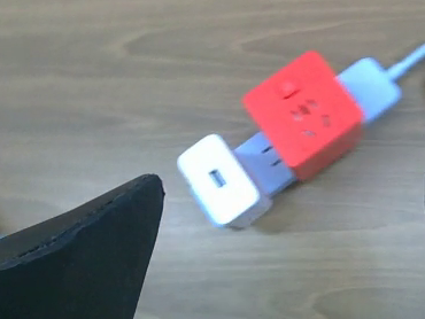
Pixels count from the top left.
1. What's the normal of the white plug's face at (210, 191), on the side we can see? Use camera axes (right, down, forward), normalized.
x=-0.26, y=-0.16, z=-0.95
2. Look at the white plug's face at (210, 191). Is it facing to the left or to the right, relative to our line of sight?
to the left
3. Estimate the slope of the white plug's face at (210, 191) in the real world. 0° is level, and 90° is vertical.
1°
